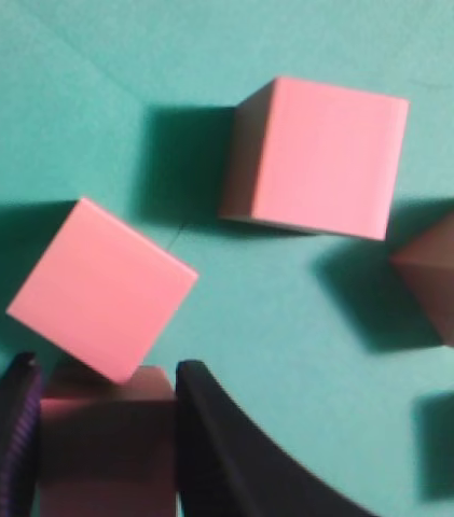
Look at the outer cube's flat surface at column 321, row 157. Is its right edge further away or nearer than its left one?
Further away

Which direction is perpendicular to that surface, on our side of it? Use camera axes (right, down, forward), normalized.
x=0.25, y=0.07, z=-0.96

